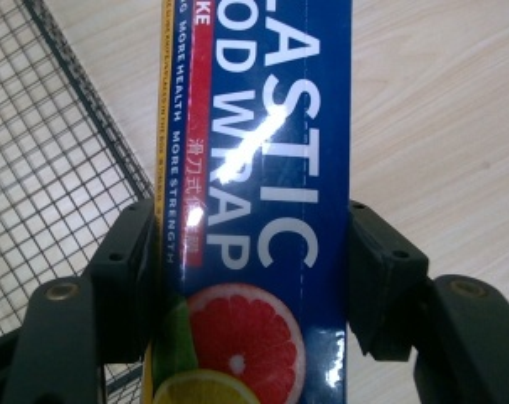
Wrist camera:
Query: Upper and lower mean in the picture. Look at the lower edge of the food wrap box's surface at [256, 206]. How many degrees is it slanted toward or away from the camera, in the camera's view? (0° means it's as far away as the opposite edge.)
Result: Toward by 6 degrees
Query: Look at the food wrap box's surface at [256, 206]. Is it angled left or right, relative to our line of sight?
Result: Right
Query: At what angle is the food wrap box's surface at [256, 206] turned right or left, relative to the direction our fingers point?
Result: Right by 3 degrees
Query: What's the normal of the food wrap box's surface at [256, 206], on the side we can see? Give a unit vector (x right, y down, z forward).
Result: (0.17, -0.12, -0.98)
